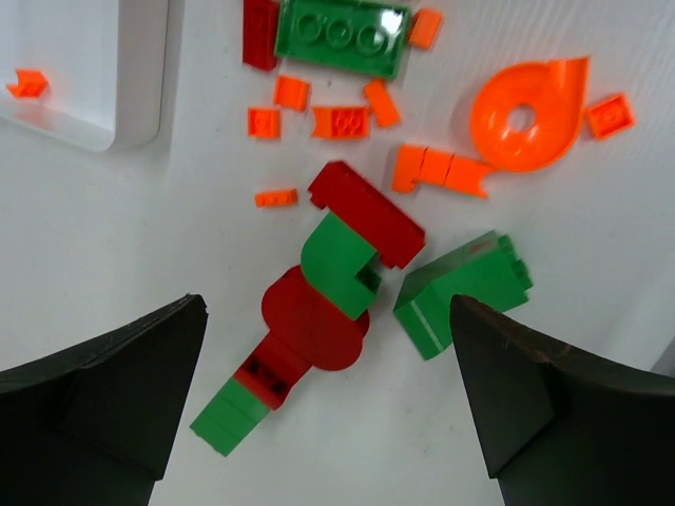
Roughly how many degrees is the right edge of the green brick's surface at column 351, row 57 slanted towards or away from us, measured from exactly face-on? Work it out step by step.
Normal (right, down, forward): x=-0.30, y=0.28, z=-0.91
Result: 16° towards
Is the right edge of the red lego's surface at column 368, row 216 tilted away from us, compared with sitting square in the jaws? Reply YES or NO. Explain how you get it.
Normal (right, down, forward): x=-0.24, y=0.28, z=-0.93
Line between the fingertips: x=1.00, y=-0.01, z=-0.01
Result: NO
